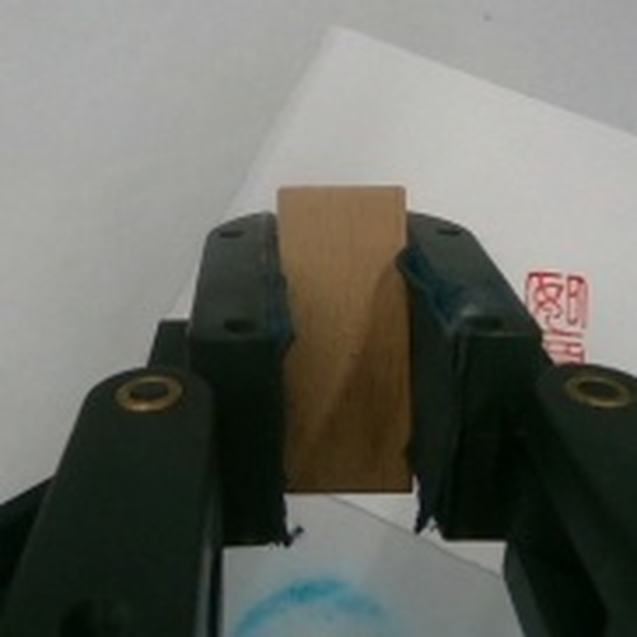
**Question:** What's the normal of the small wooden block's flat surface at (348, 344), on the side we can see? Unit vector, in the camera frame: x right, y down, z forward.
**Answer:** (0.06, -0.04, -1.00)

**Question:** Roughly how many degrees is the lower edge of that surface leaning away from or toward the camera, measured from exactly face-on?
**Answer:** 0 deg

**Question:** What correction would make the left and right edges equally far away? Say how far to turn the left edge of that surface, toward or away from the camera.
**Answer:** turn it away from the camera by 6 deg

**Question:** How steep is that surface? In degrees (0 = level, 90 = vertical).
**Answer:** 15 deg

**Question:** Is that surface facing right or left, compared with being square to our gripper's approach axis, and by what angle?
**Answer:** right by 2 deg

